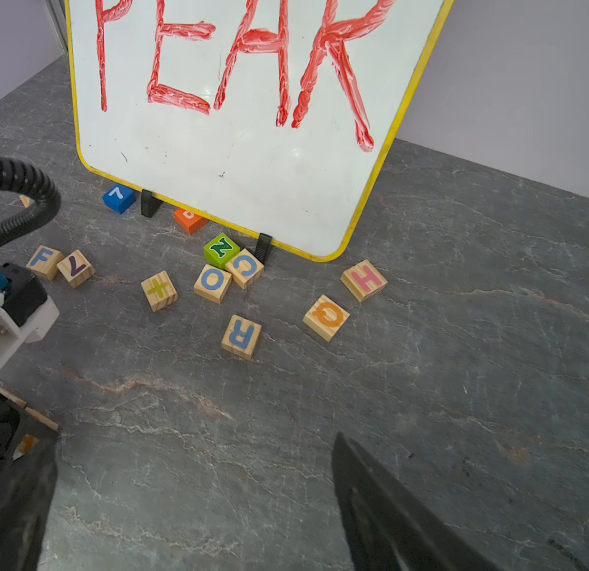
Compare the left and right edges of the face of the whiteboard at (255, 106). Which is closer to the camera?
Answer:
right
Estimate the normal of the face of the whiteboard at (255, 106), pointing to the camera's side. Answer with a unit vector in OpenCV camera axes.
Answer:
[-0.24, 0.48, -0.85]
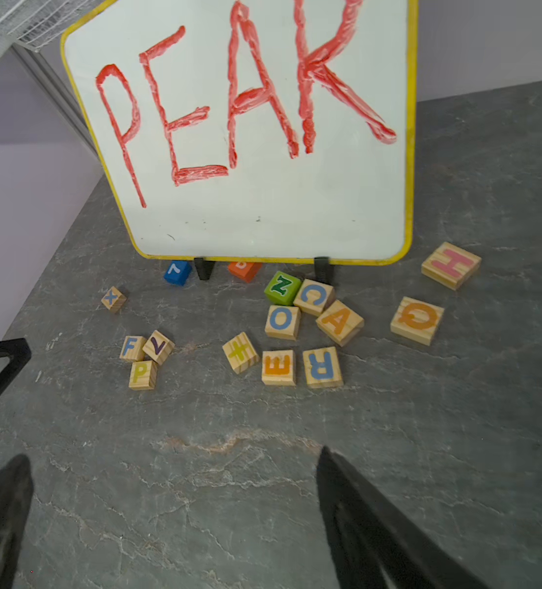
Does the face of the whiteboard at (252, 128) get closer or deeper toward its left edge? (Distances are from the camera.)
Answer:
deeper
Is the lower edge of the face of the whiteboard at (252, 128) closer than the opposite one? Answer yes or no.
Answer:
no
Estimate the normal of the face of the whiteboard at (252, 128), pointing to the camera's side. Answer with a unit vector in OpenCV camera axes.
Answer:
[-0.33, 0.56, -0.76]
